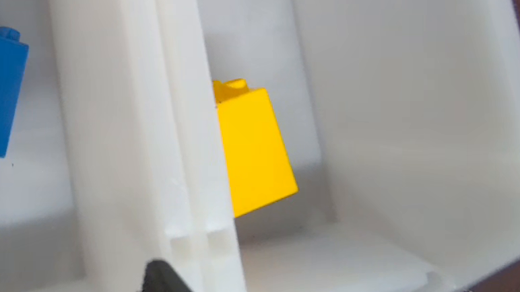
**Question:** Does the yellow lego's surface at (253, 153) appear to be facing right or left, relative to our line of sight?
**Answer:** Right

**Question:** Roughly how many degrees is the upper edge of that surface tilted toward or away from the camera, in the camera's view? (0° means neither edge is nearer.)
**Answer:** Toward by 4°

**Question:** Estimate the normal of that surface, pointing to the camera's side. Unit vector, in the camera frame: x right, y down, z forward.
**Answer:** x=0.60, y=0.04, z=-0.80

